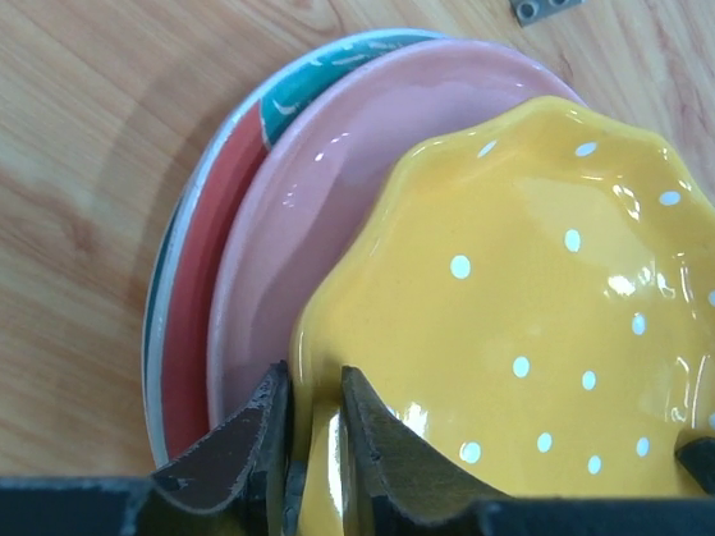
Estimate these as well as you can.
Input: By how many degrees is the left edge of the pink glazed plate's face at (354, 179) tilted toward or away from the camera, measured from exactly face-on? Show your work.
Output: Normal (right, down, forward): (0.53, -0.04, -0.85)
Result: Toward the camera by 32°.
